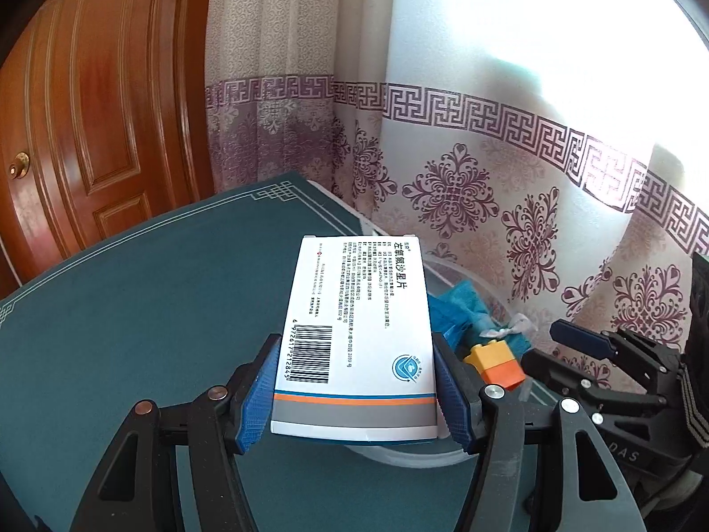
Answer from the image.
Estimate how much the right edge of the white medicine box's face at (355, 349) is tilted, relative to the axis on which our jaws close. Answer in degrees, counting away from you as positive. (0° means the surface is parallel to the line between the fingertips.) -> -3
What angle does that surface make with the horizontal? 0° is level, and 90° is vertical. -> 14°.
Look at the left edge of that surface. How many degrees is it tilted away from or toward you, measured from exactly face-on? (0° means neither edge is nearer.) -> Away by 2°.
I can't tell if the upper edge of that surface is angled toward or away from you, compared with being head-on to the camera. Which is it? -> Away.
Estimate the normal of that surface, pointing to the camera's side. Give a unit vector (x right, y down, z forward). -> x=-0.04, y=-0.59, z=-0.80
